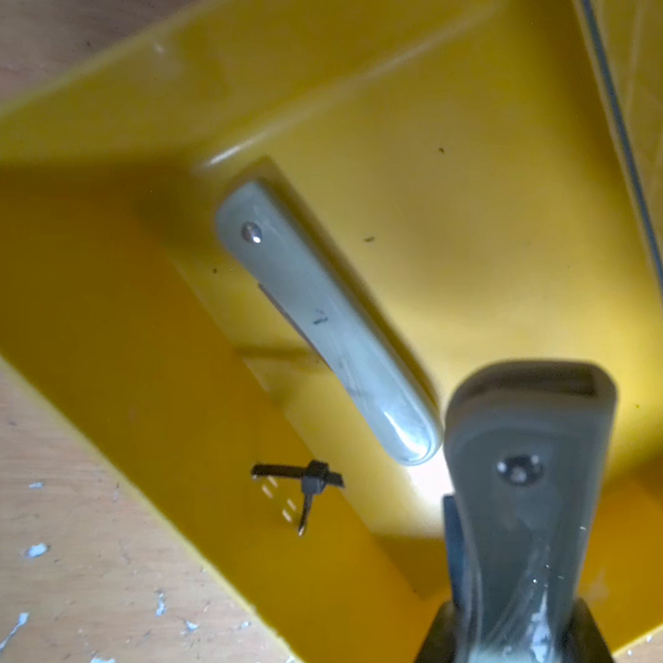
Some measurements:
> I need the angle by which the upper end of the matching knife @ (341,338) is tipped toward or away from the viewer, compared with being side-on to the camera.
3° toward the viewer.
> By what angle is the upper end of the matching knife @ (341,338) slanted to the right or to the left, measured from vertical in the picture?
37° to the left.
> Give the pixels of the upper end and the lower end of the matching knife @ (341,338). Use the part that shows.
(229,191) and (432,458)
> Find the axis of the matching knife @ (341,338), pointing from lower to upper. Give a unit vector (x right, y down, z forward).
(-0.60, -0.80, -0.02)
